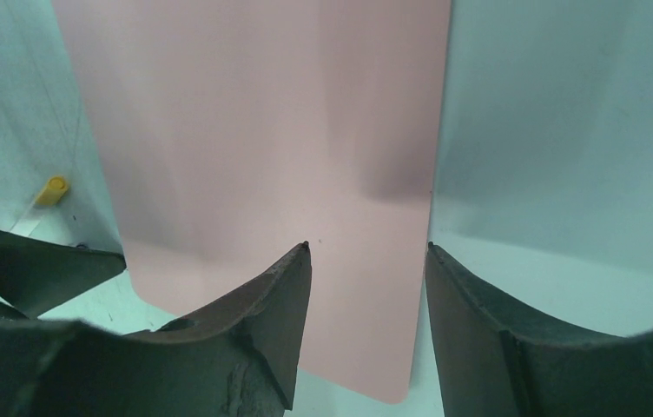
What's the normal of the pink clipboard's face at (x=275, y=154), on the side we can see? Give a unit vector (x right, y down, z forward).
[-0.50, 0.39, -0.77]

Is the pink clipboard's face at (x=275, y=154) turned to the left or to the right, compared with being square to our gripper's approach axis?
left

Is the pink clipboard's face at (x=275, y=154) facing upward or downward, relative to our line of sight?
down

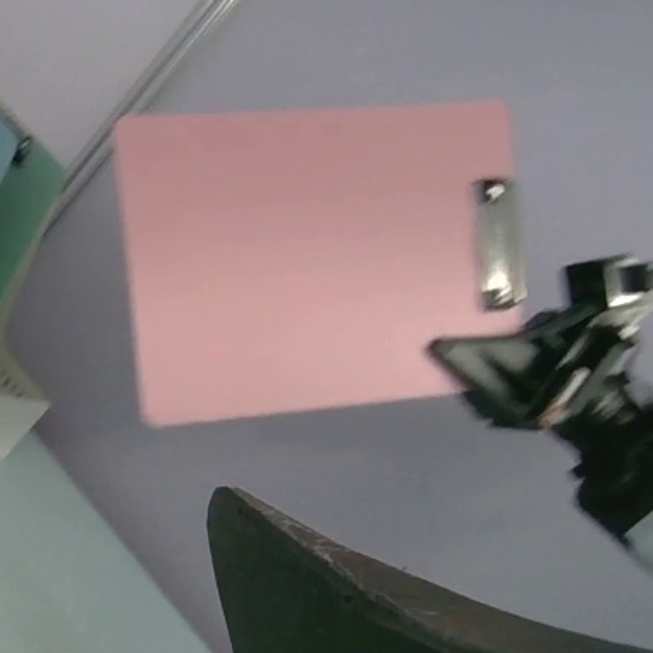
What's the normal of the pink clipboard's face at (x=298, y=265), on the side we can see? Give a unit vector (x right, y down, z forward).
[0.50, -0.12, -0.86]

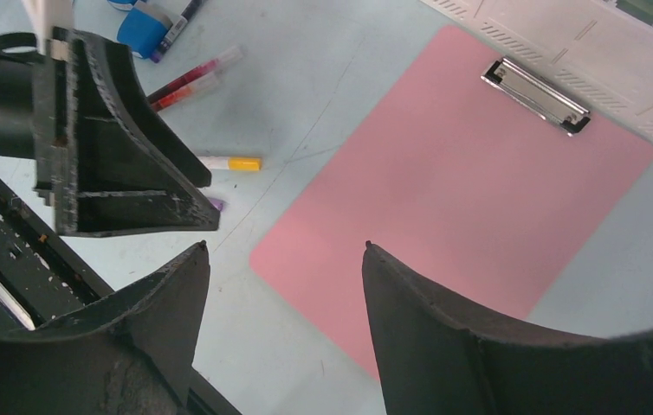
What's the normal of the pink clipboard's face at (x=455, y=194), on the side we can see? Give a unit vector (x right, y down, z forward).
[-0.04, -0.17, -0.98]

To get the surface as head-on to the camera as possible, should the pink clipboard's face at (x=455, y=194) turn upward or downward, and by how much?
turn it 12° down

